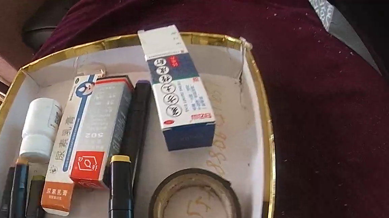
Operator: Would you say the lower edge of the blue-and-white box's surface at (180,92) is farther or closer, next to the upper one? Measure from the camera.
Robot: closer
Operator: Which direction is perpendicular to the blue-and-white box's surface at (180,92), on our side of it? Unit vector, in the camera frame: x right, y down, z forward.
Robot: [-0.04, -0.60, -0.80]
